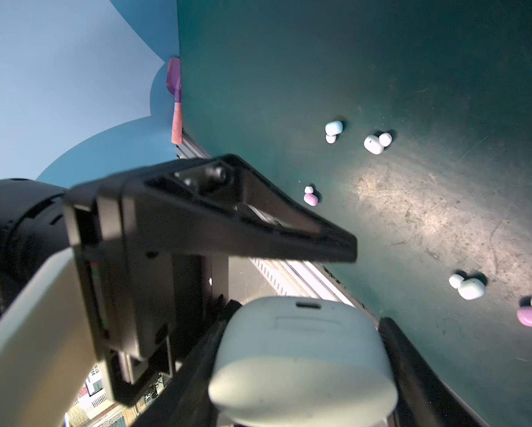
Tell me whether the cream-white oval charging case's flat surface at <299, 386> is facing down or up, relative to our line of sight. down
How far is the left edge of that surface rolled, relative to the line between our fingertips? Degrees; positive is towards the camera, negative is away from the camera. 1
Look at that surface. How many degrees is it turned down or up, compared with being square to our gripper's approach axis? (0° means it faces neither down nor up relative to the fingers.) 7 degrees up
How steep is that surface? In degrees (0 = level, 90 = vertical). 46 degrees
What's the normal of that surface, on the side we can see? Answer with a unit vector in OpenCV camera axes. [-0.10, 0.39, -0.92]
